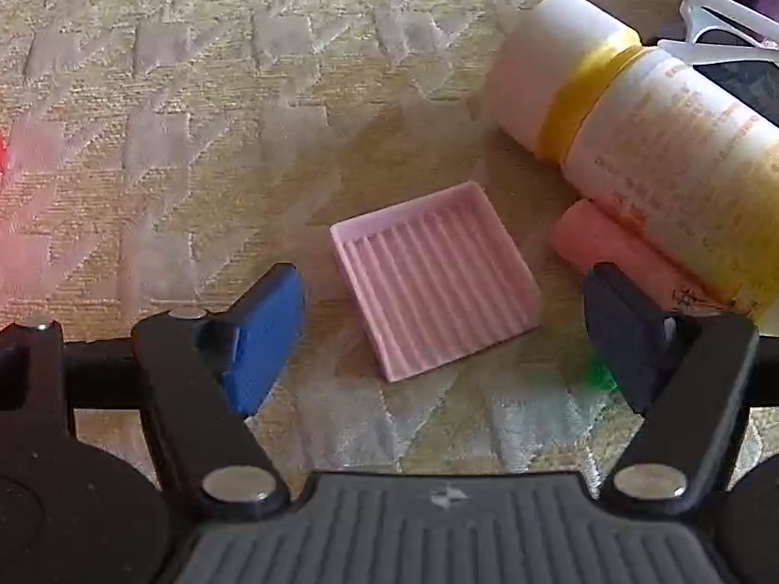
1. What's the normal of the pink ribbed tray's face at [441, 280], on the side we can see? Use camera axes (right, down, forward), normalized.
(0.01, -0.38, -0.93)
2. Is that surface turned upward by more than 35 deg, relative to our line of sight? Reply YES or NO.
NO
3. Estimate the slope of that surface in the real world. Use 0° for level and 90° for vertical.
6 deg
